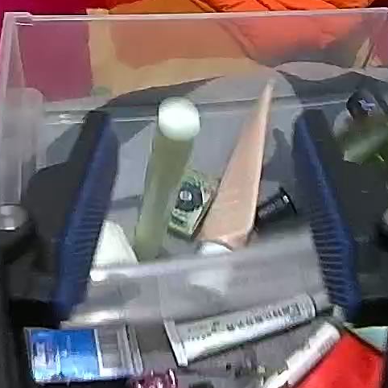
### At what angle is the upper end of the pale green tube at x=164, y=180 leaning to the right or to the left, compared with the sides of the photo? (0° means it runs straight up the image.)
To the right by 15°.

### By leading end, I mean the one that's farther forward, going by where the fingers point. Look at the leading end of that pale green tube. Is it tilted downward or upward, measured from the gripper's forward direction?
Downward.

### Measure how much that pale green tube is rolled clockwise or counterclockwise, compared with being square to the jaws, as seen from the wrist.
Clockwise by 12°.

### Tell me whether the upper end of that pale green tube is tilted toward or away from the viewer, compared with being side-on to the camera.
Toward the viewer.

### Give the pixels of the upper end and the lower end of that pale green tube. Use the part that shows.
x=186, y=99 and x=143, y=260

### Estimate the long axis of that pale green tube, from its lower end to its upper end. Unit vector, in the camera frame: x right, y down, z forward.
[0.20, -0.58, -0.79]

